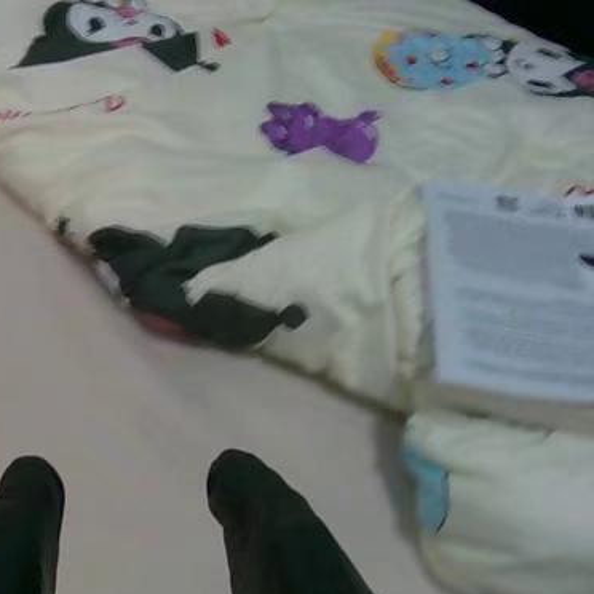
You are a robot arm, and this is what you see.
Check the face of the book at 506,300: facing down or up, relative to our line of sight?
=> Up
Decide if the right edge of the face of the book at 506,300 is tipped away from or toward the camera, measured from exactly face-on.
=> Away from the camera
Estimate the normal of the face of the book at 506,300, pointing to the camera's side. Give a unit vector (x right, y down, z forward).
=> x=0.21, y=-0.73, z=-0.65
